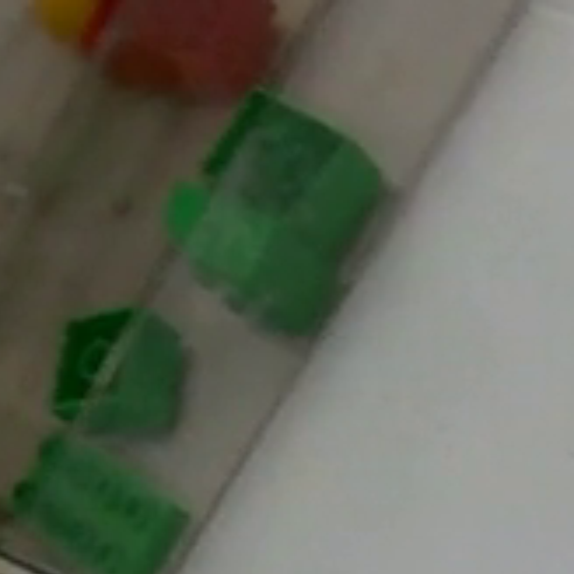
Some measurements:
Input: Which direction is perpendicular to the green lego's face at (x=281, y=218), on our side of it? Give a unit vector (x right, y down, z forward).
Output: x=0.60, y=0.26, z=-0.75
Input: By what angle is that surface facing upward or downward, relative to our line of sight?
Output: 17 degrees down
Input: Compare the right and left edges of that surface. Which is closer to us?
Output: left
